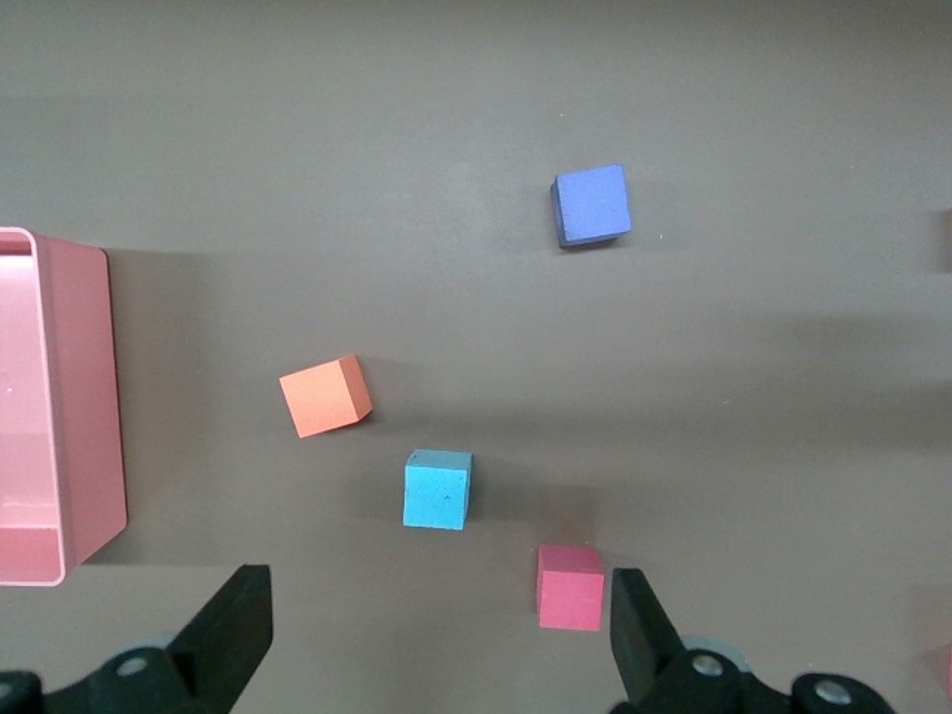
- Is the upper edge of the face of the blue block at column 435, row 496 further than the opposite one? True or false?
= false
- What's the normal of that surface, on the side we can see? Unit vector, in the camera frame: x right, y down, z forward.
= x=-0.05, y=0.12, z=-0.99
